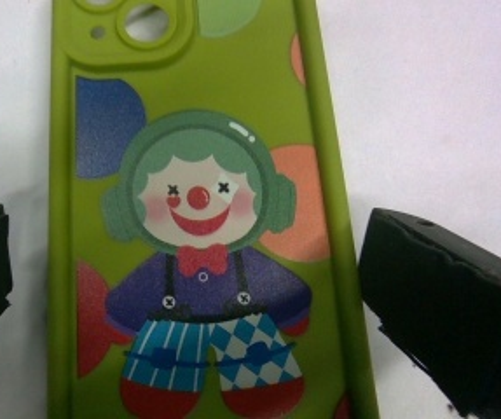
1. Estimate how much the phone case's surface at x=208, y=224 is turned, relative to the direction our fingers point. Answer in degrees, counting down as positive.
-29
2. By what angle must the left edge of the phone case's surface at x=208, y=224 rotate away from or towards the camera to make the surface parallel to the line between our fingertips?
Turn it 3° towards the camera
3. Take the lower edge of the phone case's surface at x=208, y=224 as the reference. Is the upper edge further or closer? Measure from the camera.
Further
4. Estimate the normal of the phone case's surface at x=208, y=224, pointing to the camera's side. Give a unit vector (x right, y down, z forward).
(0.20, -0.19, -0.96)
